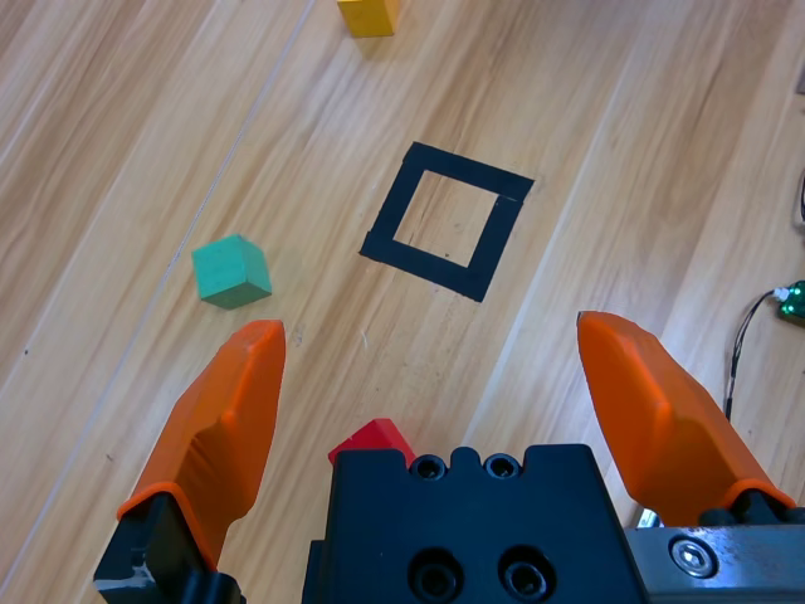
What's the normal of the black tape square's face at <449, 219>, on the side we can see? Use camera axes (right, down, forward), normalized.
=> [-0.22, -0.23, -0.95]
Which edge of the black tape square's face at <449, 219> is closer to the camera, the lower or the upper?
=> lower
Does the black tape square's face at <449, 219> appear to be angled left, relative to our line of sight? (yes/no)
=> yes
